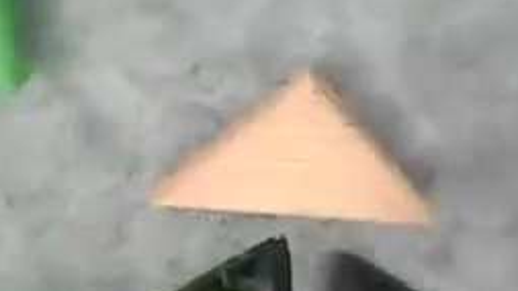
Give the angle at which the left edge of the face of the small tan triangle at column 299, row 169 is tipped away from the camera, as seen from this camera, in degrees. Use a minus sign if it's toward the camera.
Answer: 3
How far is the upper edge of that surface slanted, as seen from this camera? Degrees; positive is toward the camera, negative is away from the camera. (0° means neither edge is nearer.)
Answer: 24
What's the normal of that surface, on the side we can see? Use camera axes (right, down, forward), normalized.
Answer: [-0.09, 0.39, -0.92]
